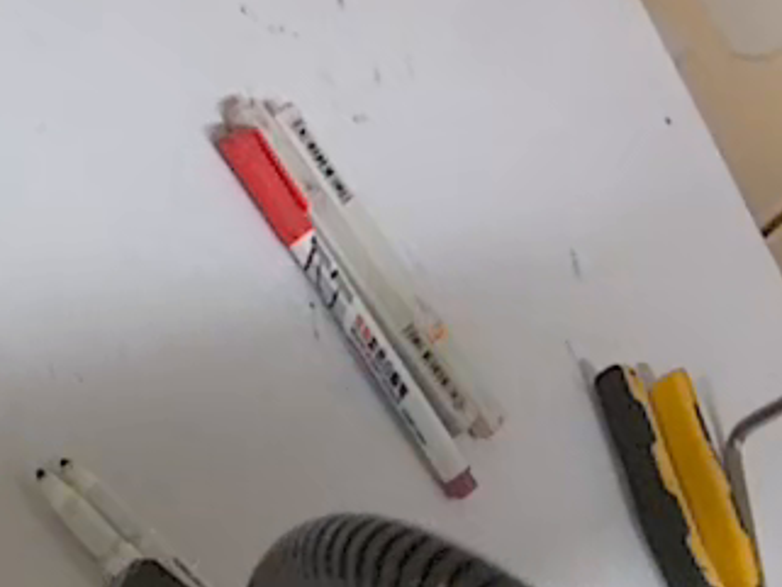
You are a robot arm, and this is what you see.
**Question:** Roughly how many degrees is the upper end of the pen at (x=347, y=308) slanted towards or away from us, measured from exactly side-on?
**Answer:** 0°

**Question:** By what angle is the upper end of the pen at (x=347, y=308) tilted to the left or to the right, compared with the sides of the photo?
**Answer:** 33° to the left

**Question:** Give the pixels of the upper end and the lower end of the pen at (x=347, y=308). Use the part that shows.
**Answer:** (x=225, y=123) and (x=469, y=494)

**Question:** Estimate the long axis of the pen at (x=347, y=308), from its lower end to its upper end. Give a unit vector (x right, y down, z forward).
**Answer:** (-0.57, -0.82, -0.01)

